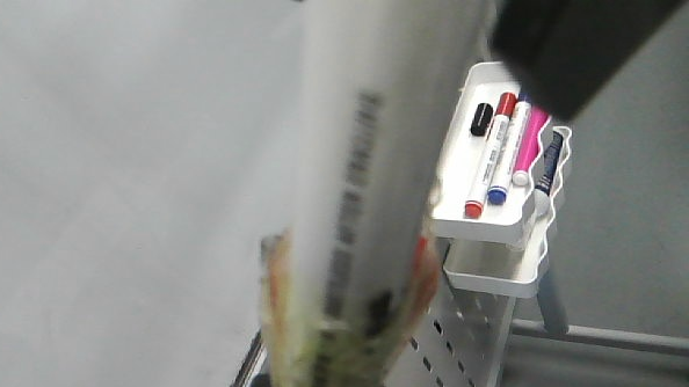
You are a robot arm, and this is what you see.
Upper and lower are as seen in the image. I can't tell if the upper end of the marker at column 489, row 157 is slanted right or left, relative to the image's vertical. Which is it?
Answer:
Right
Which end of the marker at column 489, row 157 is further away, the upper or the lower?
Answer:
Upper
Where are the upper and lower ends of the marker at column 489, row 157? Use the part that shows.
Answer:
column 509, row 92 and column 470, row 217
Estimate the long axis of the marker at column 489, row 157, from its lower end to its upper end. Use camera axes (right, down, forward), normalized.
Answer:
(0.34, -0.79, 0.52)
